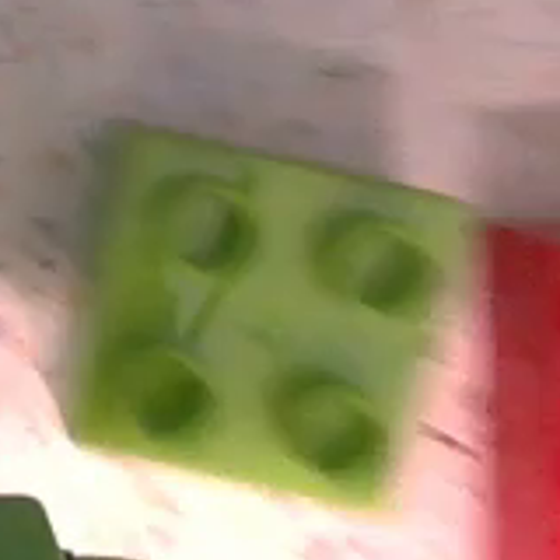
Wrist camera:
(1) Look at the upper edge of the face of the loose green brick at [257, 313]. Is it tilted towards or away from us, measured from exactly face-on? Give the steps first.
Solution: Normal (right, down, forward): x=0.18, y=0.15, z=-0.97
Result: Towards.
